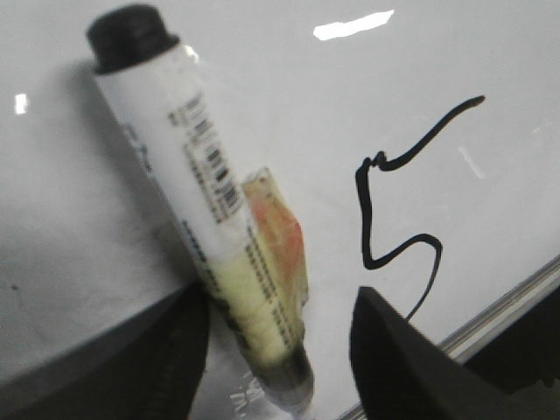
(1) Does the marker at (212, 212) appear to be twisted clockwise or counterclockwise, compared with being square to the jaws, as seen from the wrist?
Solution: counterclockwise
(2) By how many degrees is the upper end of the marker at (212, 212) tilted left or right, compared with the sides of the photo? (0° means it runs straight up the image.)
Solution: left by 26 degrees
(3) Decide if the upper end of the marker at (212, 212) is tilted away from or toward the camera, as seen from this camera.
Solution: toward
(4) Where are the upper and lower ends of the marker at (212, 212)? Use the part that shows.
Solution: (112, 11) and (308, 407)
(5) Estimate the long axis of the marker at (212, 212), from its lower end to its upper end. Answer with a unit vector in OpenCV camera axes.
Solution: (-0.31, -0.79, -0.53)
